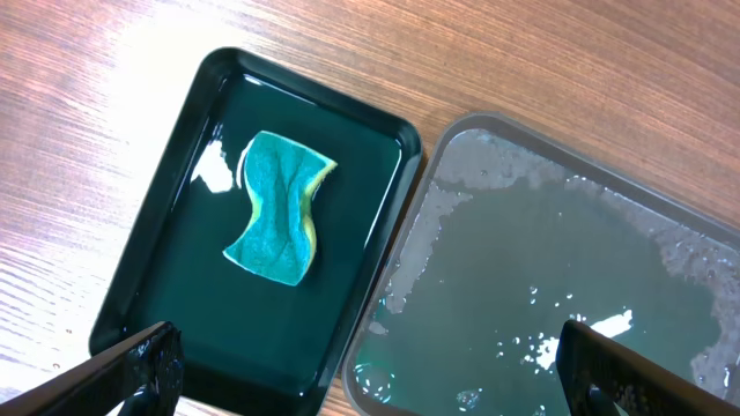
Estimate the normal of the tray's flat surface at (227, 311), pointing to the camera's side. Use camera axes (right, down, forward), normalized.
x=0.12, y=0.02, z=-0.99
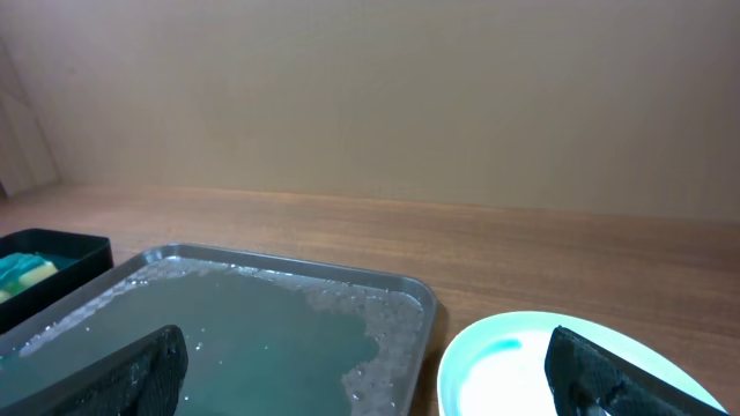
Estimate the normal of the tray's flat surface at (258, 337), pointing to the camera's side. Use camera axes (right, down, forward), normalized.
x=-0.06, y=-0.91, z=-0.41
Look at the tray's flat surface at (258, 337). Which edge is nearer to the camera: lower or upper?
Lower.
